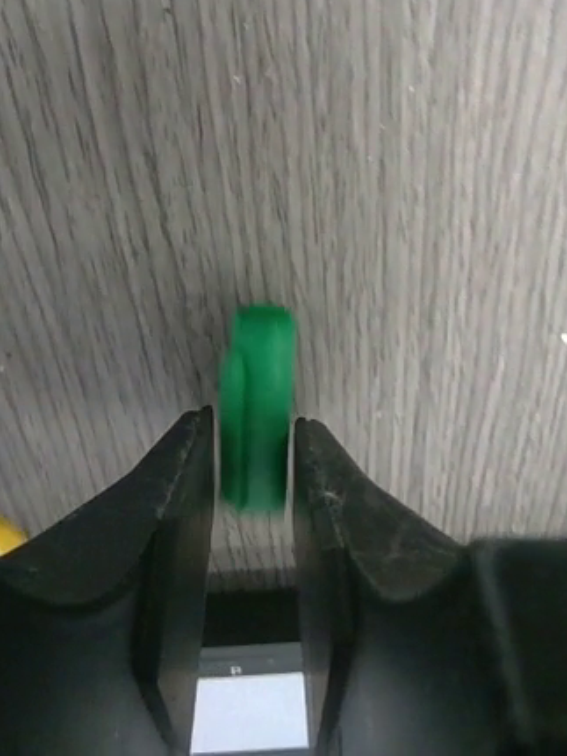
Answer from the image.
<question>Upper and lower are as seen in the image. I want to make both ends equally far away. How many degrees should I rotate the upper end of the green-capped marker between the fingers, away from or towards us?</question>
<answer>Turn it 27 deg away from us</answer>
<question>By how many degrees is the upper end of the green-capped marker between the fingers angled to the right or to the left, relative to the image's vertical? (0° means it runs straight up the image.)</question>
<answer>2 deg right</answer>
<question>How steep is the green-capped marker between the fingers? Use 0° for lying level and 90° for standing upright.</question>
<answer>15 deg</answer>
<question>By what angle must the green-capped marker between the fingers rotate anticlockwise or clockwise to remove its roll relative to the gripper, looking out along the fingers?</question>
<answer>Turn it 2 deg anticlockwise</answer>
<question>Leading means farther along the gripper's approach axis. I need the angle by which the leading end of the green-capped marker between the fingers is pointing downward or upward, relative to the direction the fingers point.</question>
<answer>62 deg up</answer>
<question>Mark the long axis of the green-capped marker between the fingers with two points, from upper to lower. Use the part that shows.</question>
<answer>260,306 and 252,511</answer>
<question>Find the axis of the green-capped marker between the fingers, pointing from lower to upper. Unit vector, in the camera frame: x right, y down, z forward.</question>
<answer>(0.05, -0.91, -0.42)</answer>
